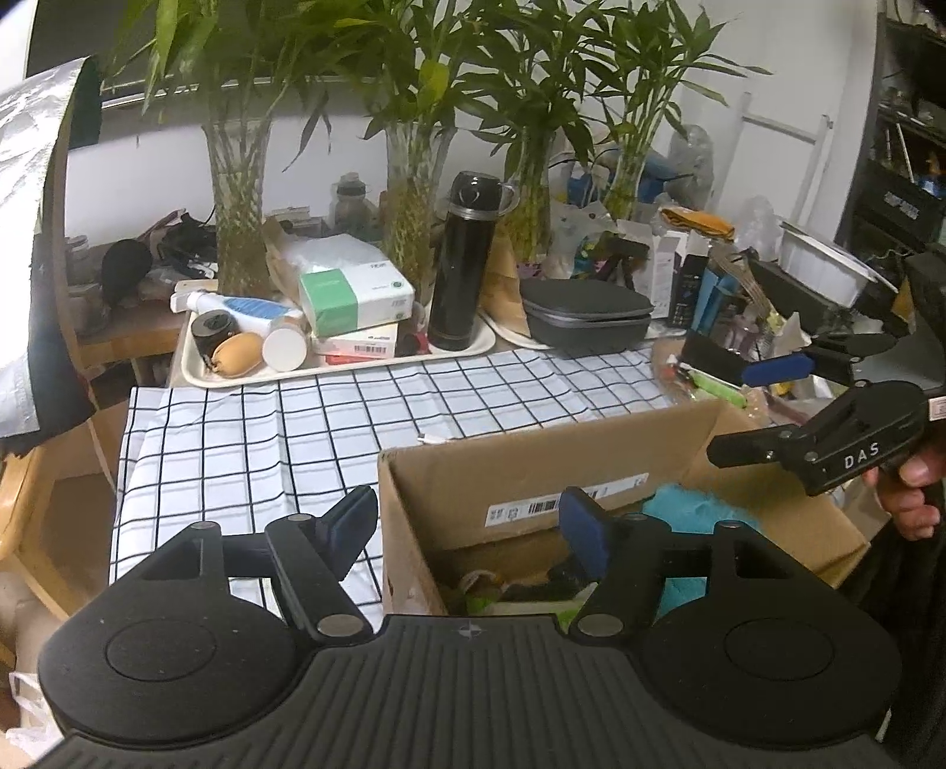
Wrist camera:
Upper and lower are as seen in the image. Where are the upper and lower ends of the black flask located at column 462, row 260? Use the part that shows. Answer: column 482, row 173 and column 443, row 349
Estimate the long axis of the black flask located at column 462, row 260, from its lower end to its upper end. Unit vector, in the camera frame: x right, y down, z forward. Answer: x=0.21, y=-0.81, z=-0.55
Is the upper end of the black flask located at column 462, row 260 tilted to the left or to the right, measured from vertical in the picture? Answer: to the right
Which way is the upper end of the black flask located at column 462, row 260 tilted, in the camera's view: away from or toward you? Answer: toward me
